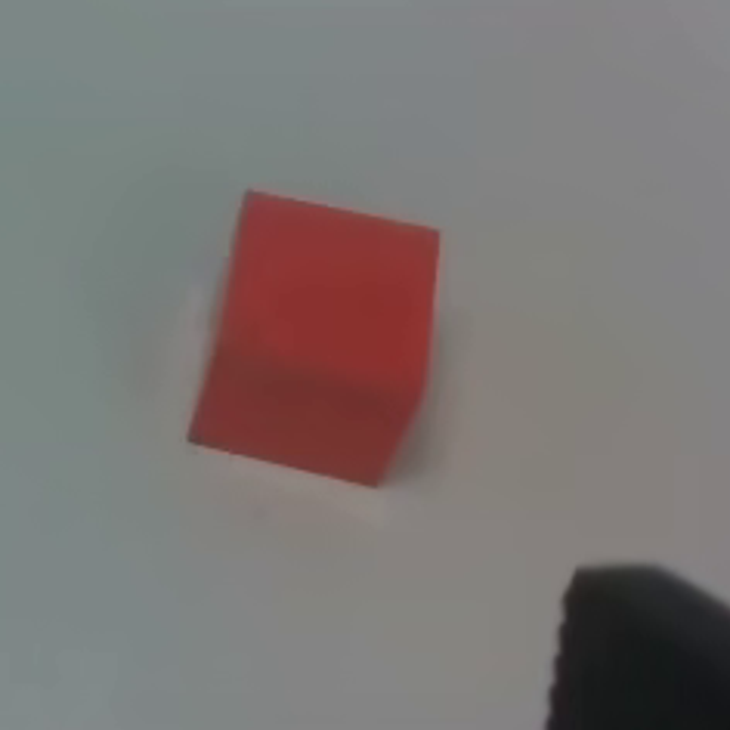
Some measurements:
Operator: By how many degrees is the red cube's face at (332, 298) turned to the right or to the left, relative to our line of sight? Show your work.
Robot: Normal (right, down, forward): x=0.25, y=-0.53, z=-0.81
Result: 17 degrees to the right
